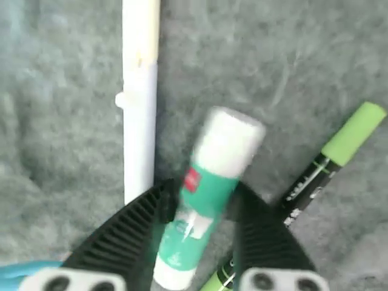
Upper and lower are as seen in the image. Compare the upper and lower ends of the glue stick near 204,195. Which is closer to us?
upper
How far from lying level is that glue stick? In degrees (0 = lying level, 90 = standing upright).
0°
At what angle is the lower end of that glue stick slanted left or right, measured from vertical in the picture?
left by 23°
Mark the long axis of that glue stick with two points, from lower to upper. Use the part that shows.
165,288 and 239,112
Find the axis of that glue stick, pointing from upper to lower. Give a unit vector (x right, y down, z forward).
(-0.33, 0.88, 0.33)
